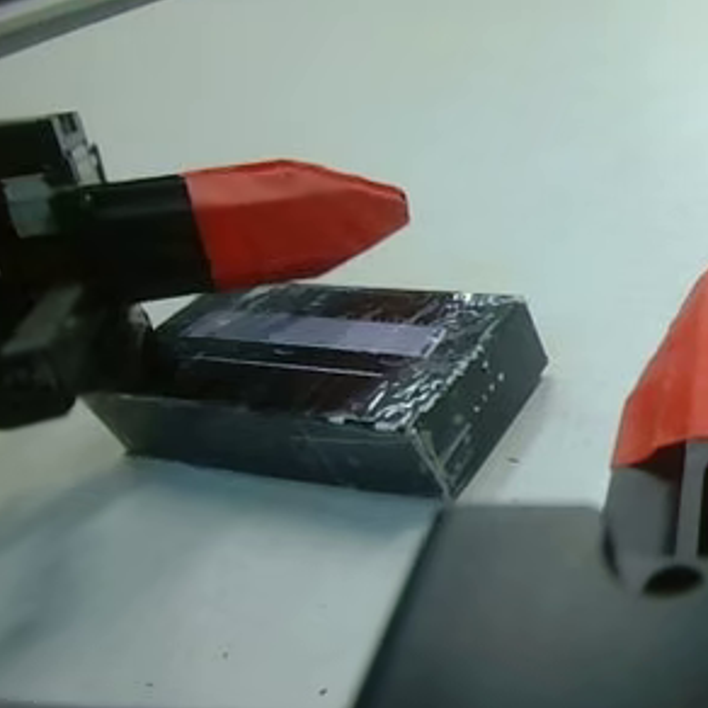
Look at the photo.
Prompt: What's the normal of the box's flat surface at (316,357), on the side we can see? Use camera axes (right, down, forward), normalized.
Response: (-0.40, -0.74, -0.54)

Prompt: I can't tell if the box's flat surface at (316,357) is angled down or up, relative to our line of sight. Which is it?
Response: up

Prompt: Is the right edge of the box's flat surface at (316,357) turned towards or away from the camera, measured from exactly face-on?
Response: towards

